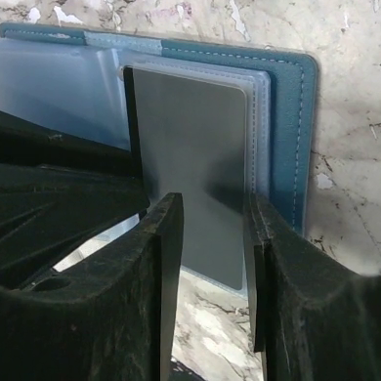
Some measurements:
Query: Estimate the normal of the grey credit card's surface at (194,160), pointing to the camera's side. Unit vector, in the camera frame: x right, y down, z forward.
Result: (-0.55, 0.48, -0.68)
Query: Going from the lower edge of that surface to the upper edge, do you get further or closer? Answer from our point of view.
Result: closer
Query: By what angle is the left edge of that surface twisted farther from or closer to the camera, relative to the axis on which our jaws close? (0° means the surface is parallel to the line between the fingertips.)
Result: farther by 29°
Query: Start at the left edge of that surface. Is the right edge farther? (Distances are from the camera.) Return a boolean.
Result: false
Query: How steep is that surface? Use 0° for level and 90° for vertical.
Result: 4°
